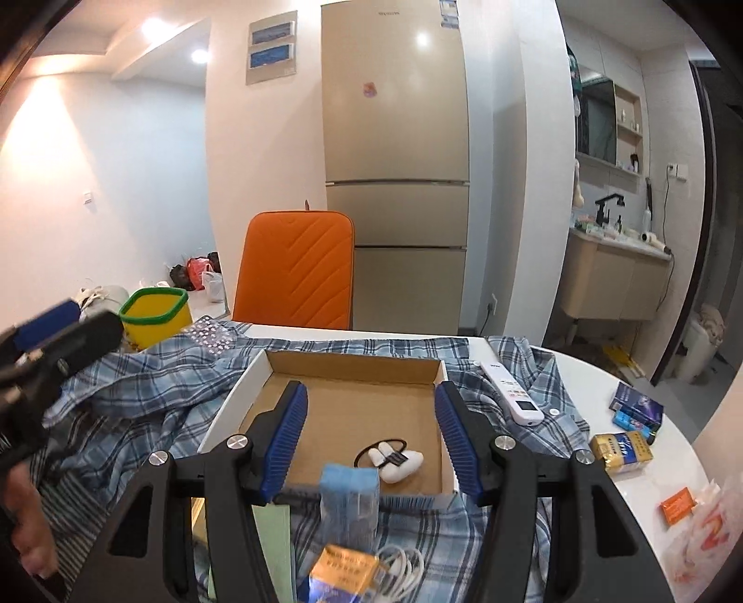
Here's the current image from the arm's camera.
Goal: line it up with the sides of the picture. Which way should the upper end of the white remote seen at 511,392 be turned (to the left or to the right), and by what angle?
Turn it to the right by 33°

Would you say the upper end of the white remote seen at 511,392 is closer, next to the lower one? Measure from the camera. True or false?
False

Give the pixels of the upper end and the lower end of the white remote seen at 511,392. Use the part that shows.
488,358 and 533,427

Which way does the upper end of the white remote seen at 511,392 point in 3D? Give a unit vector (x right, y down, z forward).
[0.04, -0.27, 0.96]

